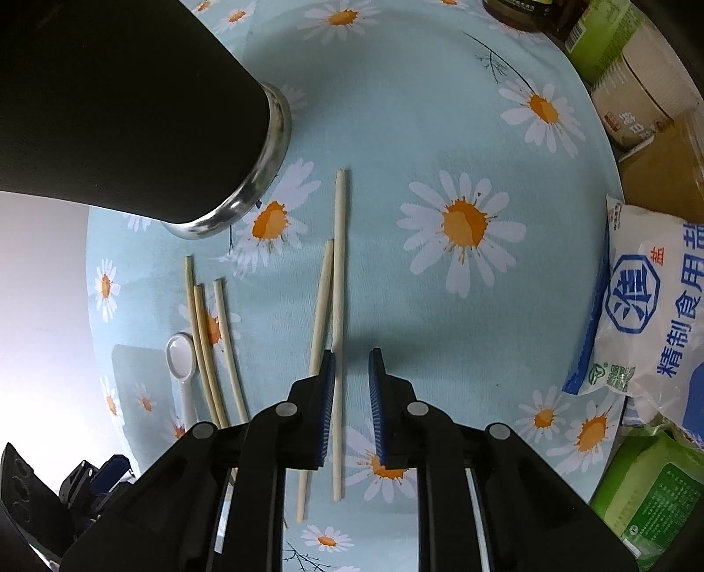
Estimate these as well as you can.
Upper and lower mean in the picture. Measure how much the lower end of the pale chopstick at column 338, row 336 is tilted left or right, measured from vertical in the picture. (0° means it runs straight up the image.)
Left by 1°
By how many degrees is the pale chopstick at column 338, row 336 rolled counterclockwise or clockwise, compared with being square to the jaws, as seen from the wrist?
Clockwise by 1°
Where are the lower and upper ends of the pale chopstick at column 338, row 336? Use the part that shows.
column 337, row 501 and column 341, row 169
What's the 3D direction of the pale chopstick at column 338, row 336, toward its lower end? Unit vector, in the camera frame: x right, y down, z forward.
x=-0.02, y=1.00, z=0.03
